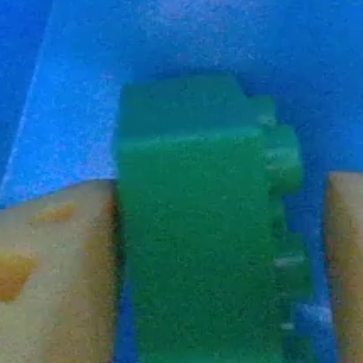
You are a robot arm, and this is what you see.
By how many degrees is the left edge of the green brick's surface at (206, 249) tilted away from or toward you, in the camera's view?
0°.
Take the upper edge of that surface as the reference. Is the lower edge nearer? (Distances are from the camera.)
No.
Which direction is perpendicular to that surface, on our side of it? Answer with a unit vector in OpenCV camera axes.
[-0.04, 0.38, -0.92]
